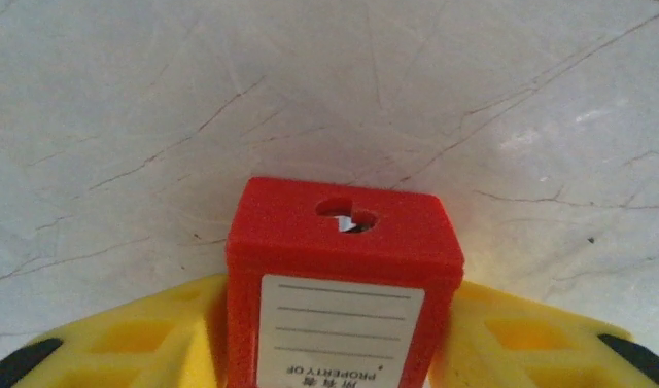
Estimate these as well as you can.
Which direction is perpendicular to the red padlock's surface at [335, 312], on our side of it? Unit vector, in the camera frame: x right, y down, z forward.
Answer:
x=0.00, y=0.53, z=-0.85
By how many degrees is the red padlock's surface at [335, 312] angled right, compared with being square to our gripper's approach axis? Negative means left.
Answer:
-1
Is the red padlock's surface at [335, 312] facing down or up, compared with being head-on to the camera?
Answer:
down
